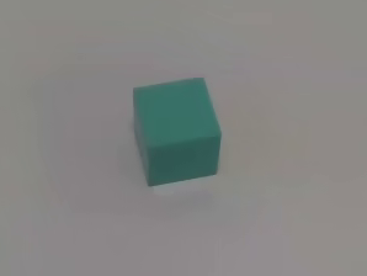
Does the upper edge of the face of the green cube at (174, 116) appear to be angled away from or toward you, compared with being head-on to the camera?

away

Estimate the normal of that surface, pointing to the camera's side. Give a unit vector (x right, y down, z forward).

[0.02, -0.56, -0.83]

